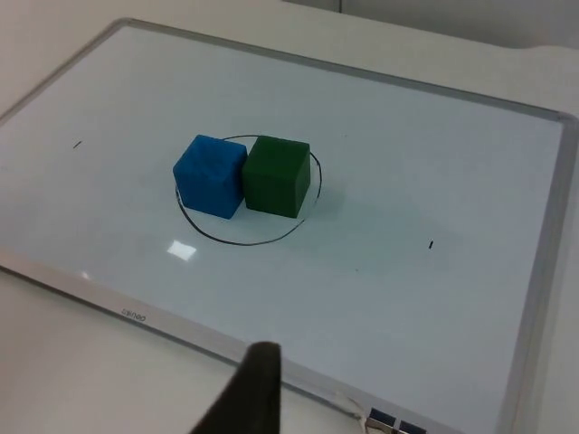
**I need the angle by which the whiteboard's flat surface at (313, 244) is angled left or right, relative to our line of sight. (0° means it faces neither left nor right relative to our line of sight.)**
1° left

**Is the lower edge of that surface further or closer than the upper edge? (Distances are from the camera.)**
Closer

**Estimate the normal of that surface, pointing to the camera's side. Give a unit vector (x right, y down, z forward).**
[-0.05, -0.67, -0.74]

